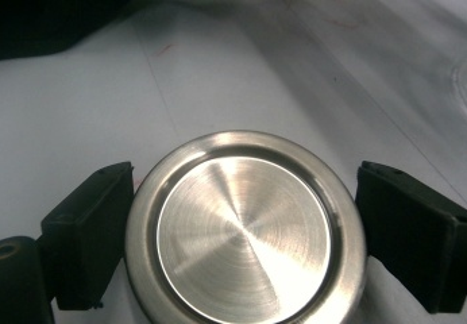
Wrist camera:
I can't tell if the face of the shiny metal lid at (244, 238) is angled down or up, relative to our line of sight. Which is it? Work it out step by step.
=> Normal (right, down, forward): [0.01, -0.51, -0.86]
Result: up
